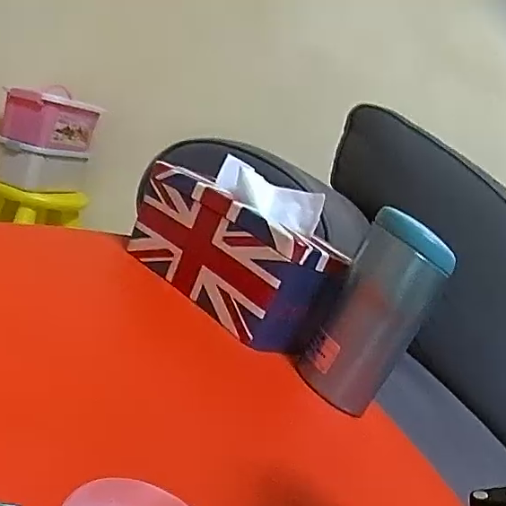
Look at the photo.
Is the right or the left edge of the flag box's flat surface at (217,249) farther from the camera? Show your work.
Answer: Normal (right, down, forward): x=-0.59, y=-0.13, z=-0.80
Result: Left
